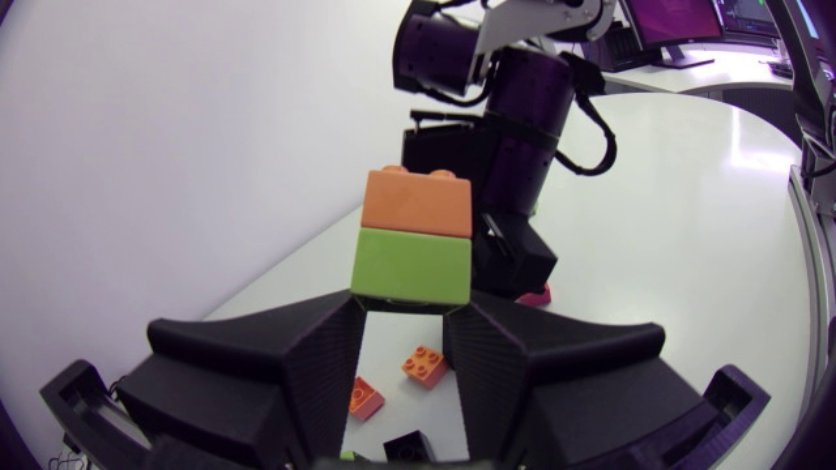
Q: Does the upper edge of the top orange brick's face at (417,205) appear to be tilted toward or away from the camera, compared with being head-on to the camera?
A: away
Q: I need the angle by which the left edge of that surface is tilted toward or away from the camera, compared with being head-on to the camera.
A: toward by 5 deg
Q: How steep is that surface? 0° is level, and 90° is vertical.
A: 52 deg
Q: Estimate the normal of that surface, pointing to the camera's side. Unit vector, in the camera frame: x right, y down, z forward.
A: (0.09, -0.24, -0.97)
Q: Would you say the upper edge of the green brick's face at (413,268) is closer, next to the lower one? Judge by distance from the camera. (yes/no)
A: no
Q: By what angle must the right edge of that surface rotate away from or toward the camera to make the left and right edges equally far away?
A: turn it toward the camera by 3 deg
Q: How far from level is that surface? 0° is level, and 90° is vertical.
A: 49 deg
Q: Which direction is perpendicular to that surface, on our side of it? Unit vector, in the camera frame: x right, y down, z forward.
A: (0.07, -0.28, -0.96)
